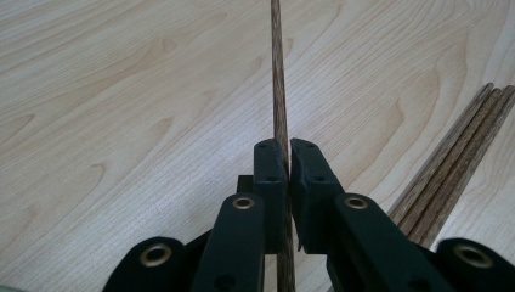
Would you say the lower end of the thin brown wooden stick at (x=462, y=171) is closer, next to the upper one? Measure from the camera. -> yes
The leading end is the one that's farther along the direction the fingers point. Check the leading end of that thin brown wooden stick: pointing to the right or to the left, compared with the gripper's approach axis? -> to the right
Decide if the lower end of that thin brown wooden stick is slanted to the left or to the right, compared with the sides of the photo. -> to the left
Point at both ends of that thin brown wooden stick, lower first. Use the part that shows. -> (x=419, y=244) and (x=514, y=87)
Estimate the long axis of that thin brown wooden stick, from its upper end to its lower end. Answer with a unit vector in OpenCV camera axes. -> (-0.68, 0.64, -0.35)
